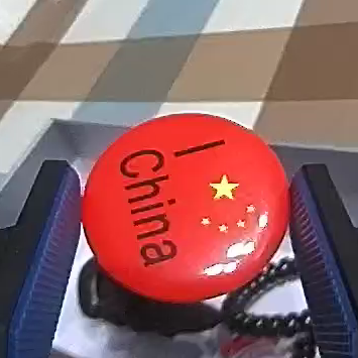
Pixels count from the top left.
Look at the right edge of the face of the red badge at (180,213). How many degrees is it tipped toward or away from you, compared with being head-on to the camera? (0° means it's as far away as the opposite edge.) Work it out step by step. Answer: Normal (right, down, forward): (-0.08, -0.39, -0.92)
Result: 5° toward.
